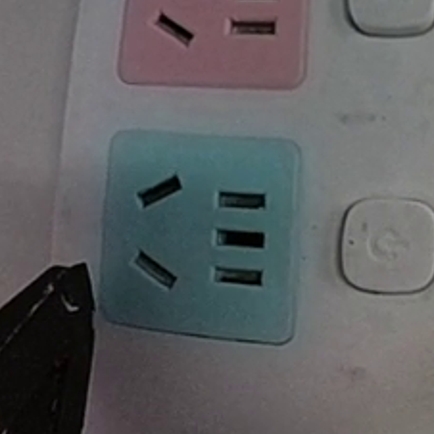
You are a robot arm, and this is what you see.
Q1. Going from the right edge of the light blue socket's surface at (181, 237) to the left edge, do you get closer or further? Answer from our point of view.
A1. further

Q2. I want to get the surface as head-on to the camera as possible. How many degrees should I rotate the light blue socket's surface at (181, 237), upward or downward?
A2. turn it 3 degrees up

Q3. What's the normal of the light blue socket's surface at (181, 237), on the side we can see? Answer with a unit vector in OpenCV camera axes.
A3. (-0.29, 0.02, -0.96)

